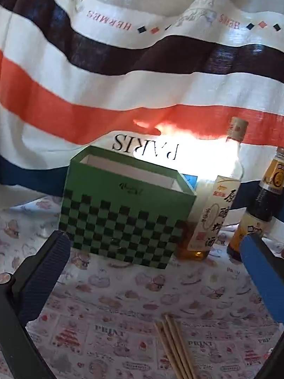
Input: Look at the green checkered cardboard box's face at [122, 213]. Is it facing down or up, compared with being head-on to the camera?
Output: down
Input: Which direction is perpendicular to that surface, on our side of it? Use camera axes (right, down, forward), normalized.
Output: [0.03, 0.34, -0.94]
